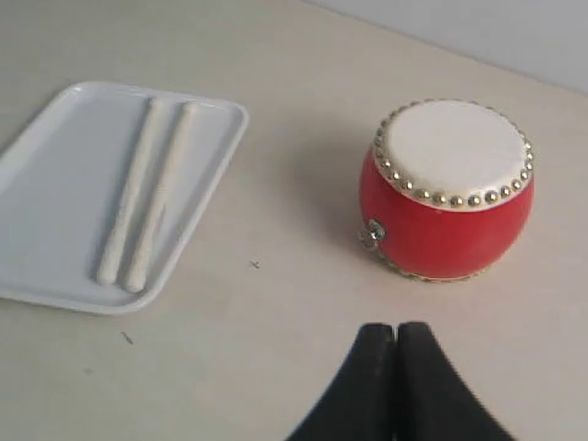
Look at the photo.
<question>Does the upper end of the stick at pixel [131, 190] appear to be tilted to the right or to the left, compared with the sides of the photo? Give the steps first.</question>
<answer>Ends: upper [157, 99]; lower [103, 284]
Result: right</answer>
